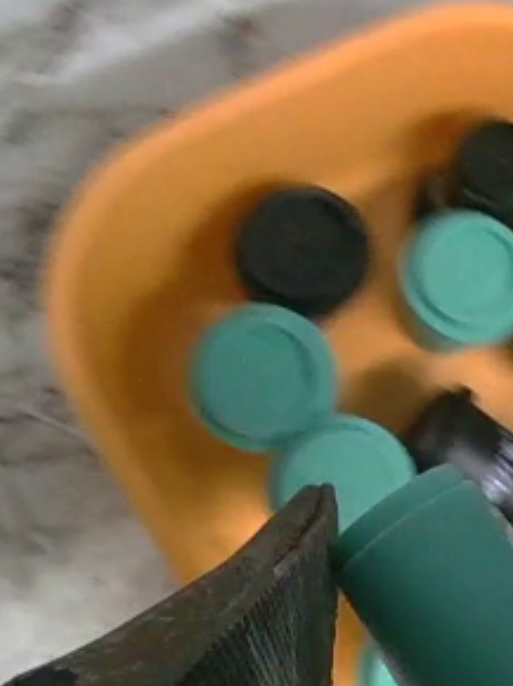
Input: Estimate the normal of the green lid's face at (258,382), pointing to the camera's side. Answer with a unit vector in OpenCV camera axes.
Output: x=-0.01, y=-0.15, z=-0.99
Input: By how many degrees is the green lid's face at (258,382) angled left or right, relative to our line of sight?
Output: left by 1 deg
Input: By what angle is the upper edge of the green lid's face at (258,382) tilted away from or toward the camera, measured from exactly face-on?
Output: away by 6 deg
